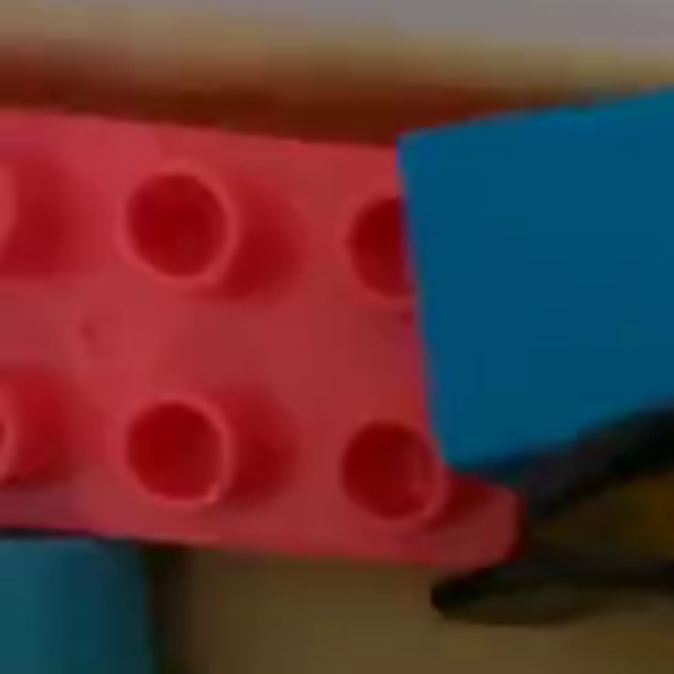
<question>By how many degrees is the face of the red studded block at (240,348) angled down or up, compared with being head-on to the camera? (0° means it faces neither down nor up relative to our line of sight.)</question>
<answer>Up by 5°</answer>
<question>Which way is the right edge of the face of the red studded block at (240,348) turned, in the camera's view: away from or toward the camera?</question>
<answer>Toward the camera</answer>
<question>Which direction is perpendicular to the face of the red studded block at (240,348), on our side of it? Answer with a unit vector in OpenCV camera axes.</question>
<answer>[-0.48, -0.09, -0.87]</answer>
